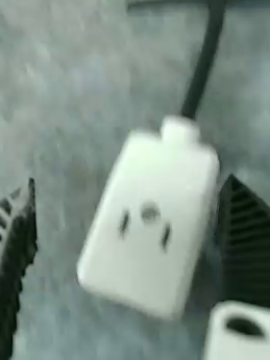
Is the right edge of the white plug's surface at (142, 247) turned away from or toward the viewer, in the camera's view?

toward the viewer

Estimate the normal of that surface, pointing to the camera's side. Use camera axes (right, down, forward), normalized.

x=-0.16, y=-0.15, z=-0.97

